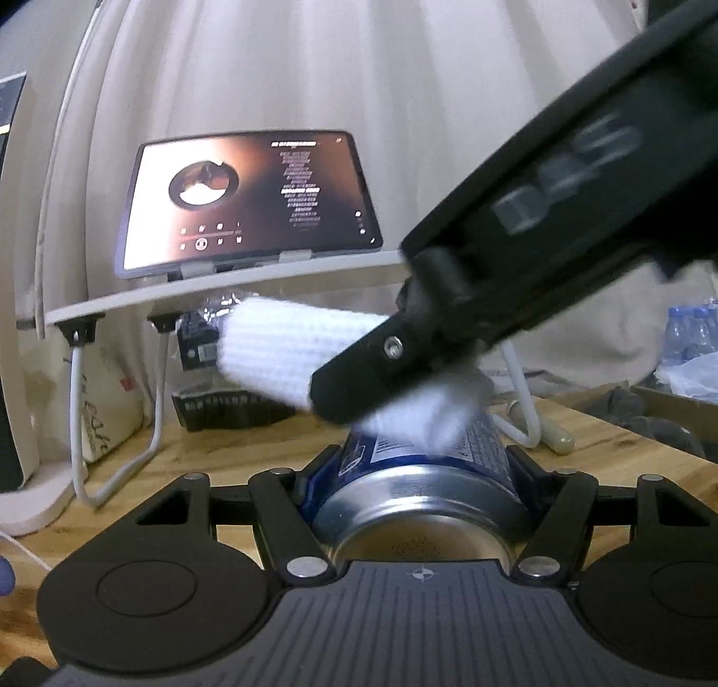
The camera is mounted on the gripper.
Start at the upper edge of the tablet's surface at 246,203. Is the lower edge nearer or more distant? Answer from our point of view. Nearer.
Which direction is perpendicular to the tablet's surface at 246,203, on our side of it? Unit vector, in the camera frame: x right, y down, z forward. [0.23, -0.38, -0.90]
